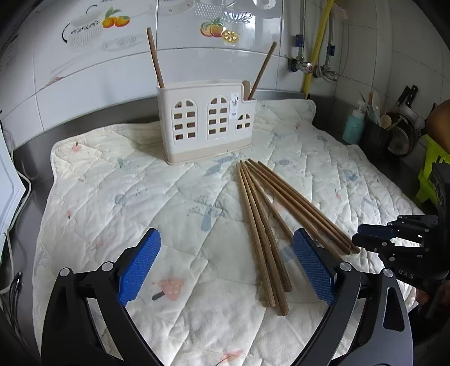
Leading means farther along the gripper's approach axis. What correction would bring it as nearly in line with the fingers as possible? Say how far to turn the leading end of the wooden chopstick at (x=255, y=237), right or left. Turn it right by 7 deg
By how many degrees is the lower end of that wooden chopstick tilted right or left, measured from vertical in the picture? Right by 14 deg
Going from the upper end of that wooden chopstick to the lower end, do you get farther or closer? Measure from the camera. Closer
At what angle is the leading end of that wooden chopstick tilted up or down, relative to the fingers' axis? Up by 25 deg
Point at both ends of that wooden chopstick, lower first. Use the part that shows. (x=272, y=307) and (x=237, y=165)
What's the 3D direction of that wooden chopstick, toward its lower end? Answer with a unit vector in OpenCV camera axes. (0.10, 0.65, -0.76)
